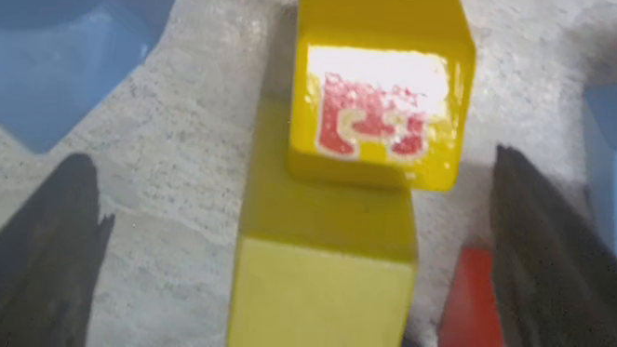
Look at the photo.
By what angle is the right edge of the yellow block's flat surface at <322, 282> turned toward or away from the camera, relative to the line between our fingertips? Toward the camera by 4 degrees.
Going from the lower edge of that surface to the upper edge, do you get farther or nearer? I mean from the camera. Nearer.
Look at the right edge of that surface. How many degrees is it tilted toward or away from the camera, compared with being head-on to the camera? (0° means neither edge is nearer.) Toward the camera by 3 degrees.
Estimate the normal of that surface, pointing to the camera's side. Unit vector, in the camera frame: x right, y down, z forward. [-0.05, 0.72, -0.69]
